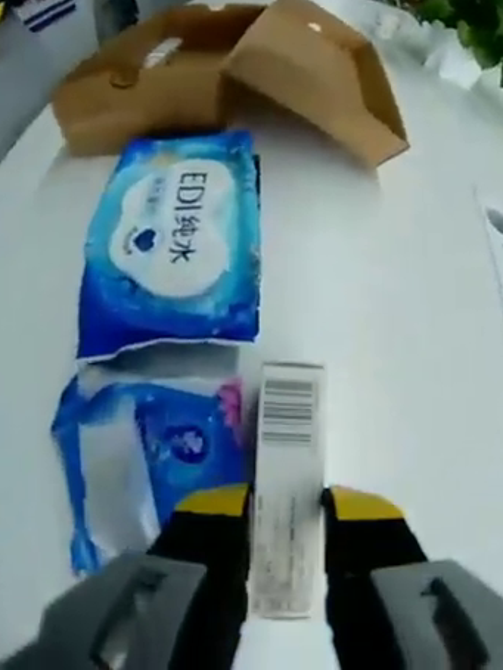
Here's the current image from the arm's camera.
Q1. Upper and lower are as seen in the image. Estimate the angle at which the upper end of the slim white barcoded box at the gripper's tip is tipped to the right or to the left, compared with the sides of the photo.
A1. 1° to the right

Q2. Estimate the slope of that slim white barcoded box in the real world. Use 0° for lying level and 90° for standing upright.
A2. 14°

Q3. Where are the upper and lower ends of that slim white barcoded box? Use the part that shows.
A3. (291, 364) and (285, 620)

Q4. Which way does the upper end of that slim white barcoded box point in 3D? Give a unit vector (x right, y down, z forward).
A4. [0.08, -0.86, 0.51]

